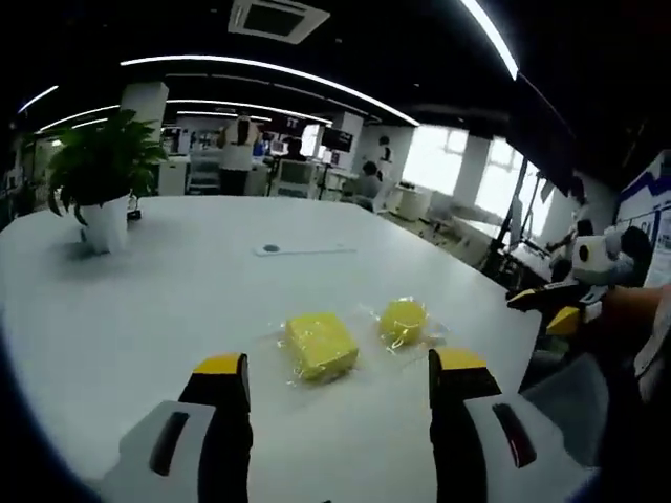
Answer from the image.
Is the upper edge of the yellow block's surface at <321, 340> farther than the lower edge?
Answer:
Yes
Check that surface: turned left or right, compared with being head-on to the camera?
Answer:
Right
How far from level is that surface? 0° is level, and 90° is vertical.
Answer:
2°
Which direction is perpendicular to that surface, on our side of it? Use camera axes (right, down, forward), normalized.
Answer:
(0.24, -0.89, -0.39)
